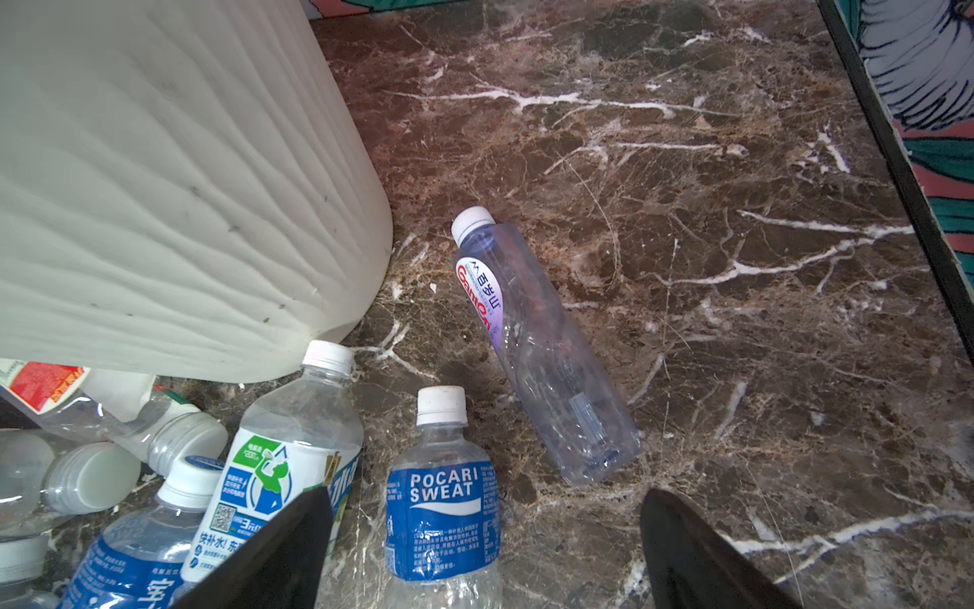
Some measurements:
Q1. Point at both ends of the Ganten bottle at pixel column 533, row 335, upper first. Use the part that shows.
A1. column 467, row 208 and column 607, row 477

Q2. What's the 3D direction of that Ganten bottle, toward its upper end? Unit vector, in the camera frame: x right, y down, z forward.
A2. (-0.44, -0.84, 0.33)

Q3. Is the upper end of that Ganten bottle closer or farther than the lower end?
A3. Farther.

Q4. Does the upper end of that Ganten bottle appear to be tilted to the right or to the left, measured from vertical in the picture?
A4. Left.

